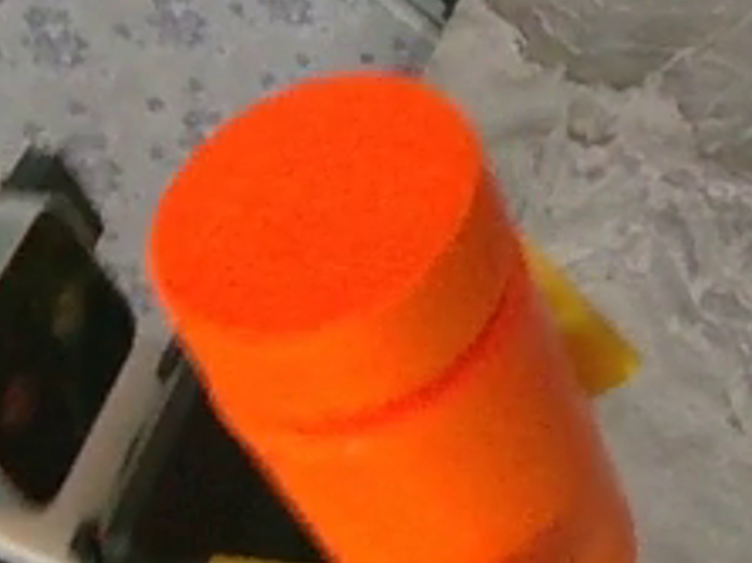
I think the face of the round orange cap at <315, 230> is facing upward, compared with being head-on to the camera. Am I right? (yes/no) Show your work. Normal (right, down, forward): (-0.33, -0.57, -0.76)
Result: yes
